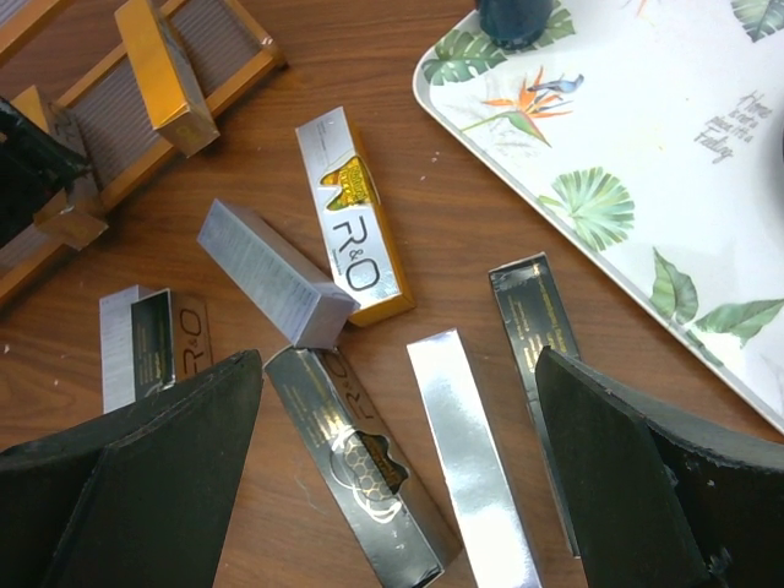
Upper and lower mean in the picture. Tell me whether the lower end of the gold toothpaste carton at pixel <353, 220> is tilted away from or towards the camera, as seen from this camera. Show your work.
Ends: lower <383, 320>; upper <321, 112>
Axis, upper to lower (right, down, forward): [0.28, 0.89, -0.37]
Result: Towards.
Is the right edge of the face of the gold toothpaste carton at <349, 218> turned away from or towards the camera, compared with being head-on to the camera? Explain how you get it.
Normal (right, down, forward): [-0.29, -0.29, -0.91]
Result: Towards.
